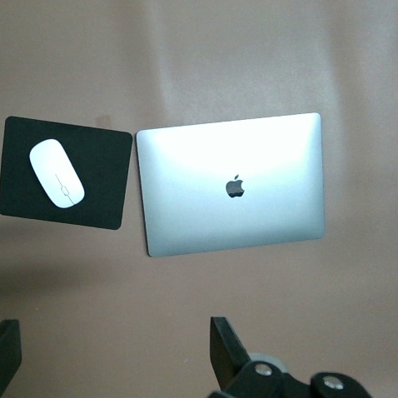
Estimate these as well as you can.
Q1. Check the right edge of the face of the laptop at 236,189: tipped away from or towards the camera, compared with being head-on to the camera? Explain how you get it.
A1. Normal (right, down, forward): x=0.21, y=0.11, z=-0.97
Result: away

